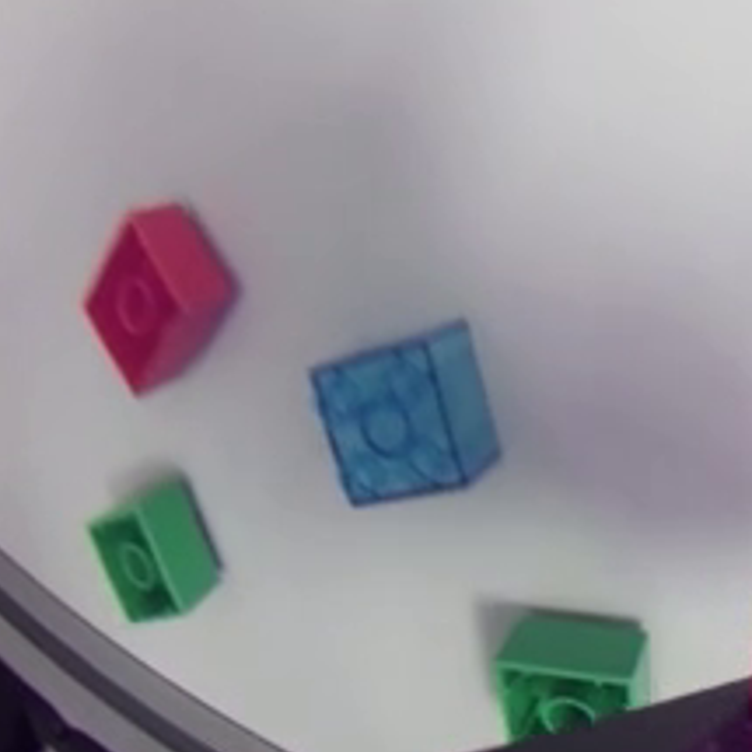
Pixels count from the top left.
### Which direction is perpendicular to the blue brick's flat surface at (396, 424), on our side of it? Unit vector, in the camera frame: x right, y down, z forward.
(-0.50, 0.24, -0.83)

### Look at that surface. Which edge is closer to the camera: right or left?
Right

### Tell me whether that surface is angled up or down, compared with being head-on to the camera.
Down

